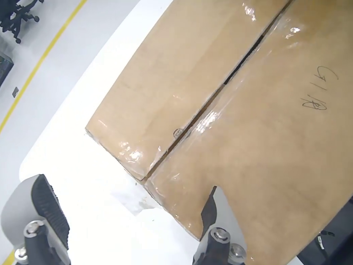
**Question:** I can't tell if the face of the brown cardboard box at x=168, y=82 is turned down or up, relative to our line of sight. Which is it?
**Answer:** up

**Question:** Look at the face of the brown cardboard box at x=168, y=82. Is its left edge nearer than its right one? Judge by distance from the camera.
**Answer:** no

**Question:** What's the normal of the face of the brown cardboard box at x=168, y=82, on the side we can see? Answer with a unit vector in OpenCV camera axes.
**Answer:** x=-0.24, y=-0.39, z=-0.89

